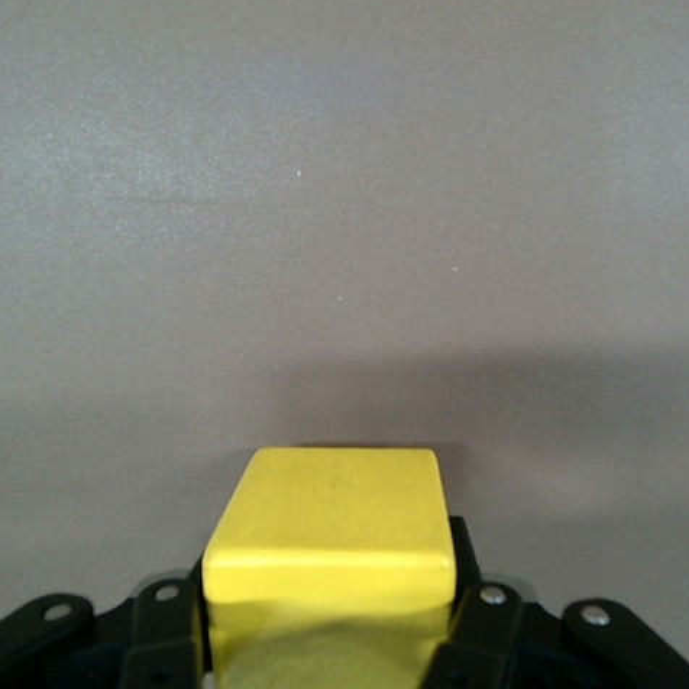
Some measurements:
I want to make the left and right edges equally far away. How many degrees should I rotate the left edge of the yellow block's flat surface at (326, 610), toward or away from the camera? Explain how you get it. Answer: Normal (right, down, forward): [-0.06, 0.20, -0.98]
Result: Turn it toward the camera by 6°
